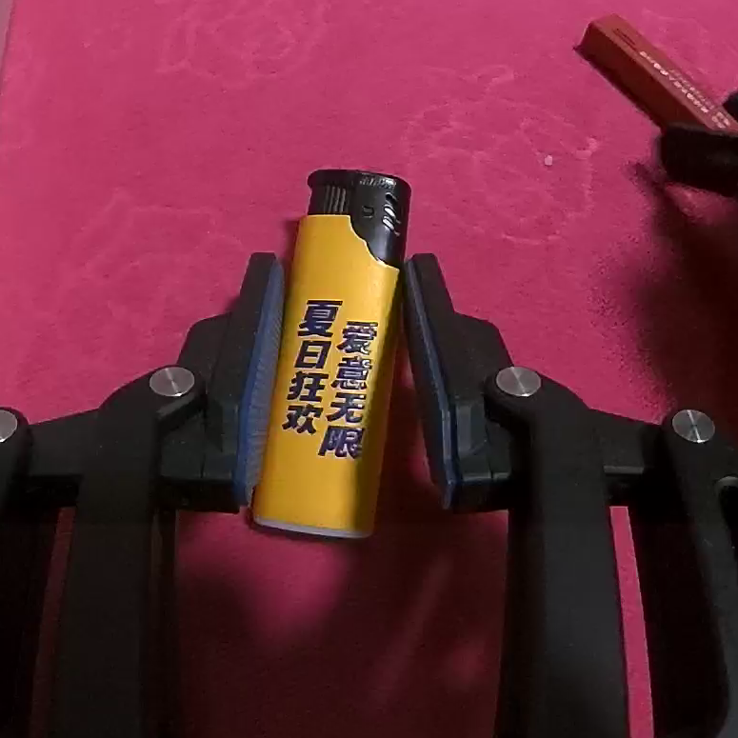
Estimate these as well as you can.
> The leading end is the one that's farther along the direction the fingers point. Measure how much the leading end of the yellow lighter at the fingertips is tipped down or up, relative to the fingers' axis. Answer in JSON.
{"direction": "up", "degrees": 39}
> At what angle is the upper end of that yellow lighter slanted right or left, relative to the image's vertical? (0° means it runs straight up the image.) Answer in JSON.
{"direction": "right", "degrees": 7}
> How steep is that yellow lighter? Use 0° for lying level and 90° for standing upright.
6°
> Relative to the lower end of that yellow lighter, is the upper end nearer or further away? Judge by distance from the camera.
further away
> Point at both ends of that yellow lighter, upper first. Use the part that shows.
<360, 168> and <315, 537>
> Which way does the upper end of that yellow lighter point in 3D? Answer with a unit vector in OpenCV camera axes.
x=0.10, y=-0.97, z=0.22
